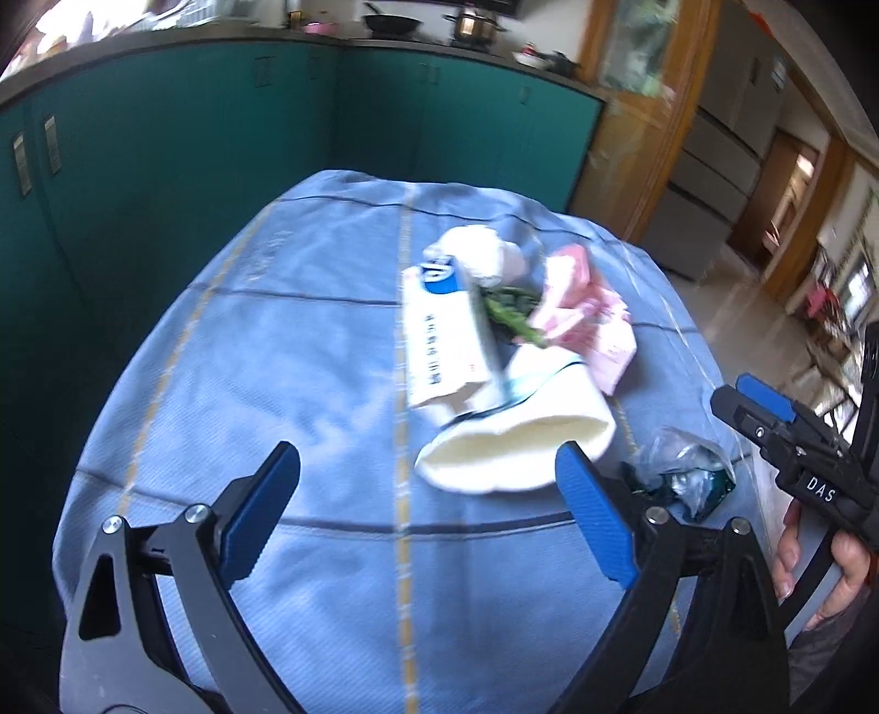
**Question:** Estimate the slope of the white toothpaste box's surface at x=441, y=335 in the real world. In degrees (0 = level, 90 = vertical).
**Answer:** 26 deg

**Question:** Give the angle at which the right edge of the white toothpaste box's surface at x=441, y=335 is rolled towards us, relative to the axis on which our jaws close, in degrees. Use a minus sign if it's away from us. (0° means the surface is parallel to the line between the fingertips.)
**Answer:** 18

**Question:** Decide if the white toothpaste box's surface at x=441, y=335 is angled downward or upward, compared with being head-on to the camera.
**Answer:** up

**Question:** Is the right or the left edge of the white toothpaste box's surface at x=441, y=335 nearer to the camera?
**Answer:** right

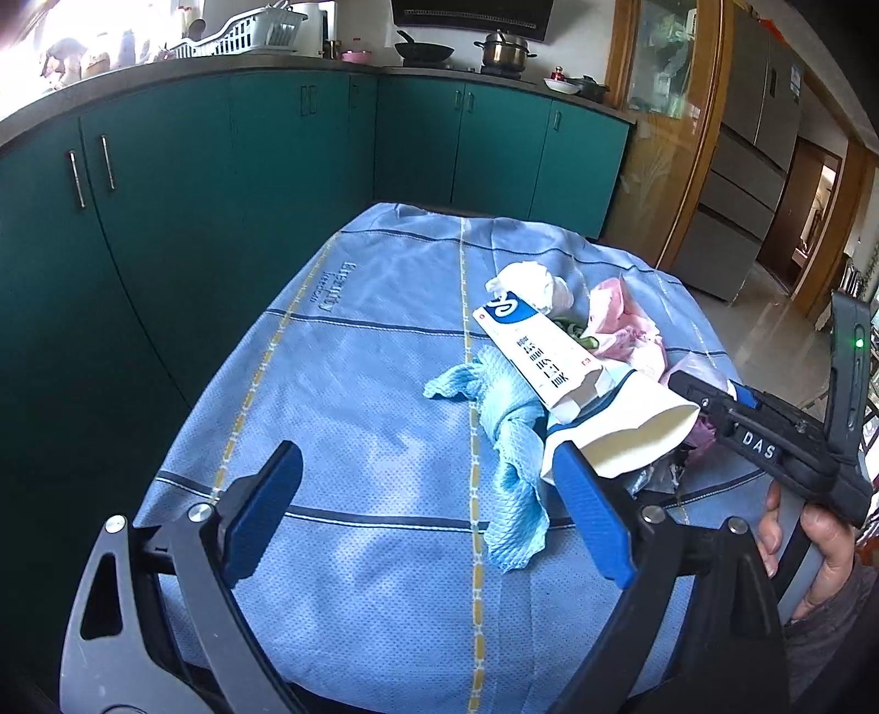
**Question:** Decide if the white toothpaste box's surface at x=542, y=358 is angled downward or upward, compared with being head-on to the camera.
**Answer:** up

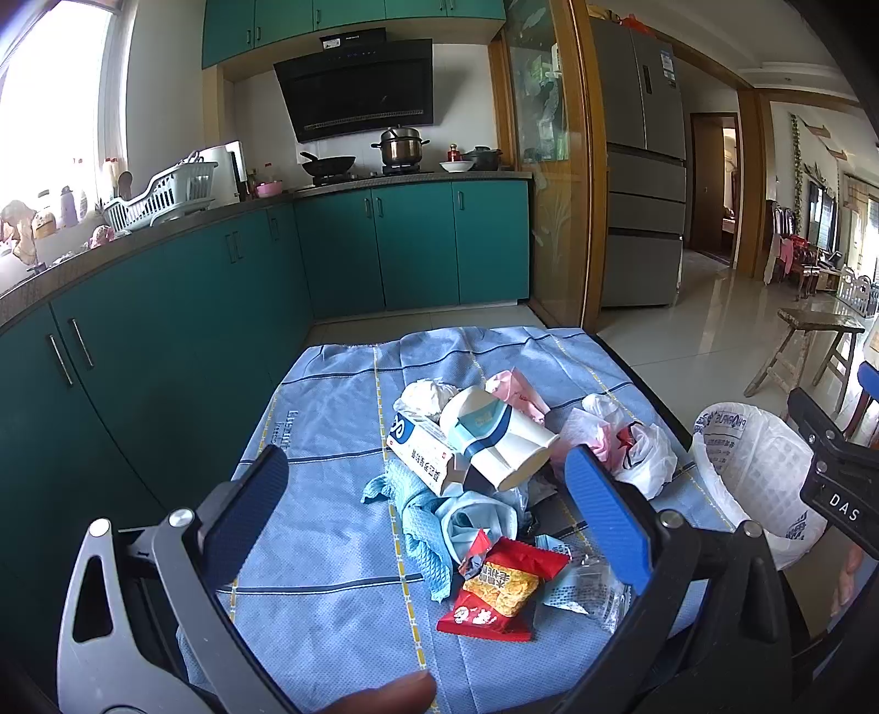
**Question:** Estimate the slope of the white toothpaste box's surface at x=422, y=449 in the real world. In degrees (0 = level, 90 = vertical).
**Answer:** 57 deg

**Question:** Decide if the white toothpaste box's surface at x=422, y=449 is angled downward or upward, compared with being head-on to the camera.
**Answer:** up

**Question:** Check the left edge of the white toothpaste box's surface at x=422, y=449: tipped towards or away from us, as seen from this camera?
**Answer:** away

